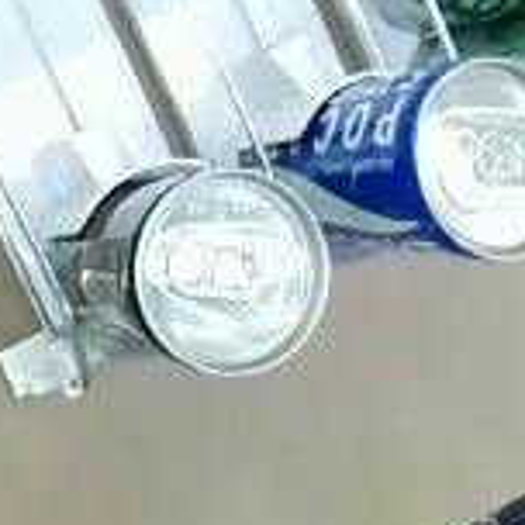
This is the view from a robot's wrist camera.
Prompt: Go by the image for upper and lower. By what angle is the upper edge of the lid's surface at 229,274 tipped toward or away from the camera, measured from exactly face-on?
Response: Toward the camera by 2°

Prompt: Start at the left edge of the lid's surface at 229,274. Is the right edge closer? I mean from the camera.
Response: No

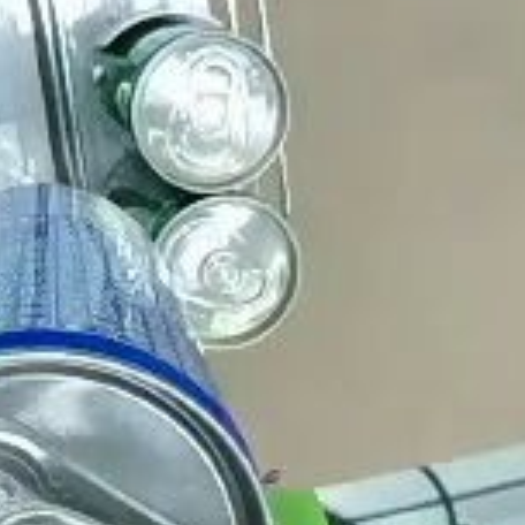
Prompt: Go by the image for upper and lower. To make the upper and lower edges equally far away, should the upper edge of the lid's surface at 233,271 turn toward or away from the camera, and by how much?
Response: Turn it away from the camera by 12°

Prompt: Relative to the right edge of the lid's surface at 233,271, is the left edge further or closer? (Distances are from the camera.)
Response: Closer

